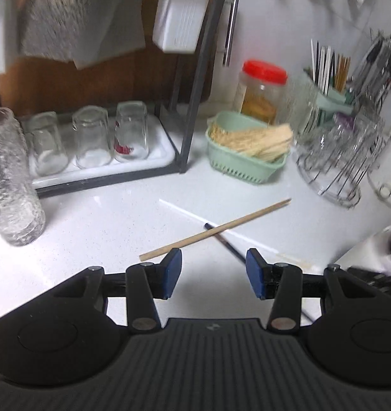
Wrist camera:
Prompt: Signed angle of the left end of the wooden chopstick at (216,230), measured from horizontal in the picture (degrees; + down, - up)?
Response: 21

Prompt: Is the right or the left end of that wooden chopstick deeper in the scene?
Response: right

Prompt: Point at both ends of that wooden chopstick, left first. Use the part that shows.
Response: (139,258) and (291,200)

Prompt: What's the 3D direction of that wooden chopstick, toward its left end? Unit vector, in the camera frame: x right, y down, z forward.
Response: (-0.86, 0.26, -0.43)

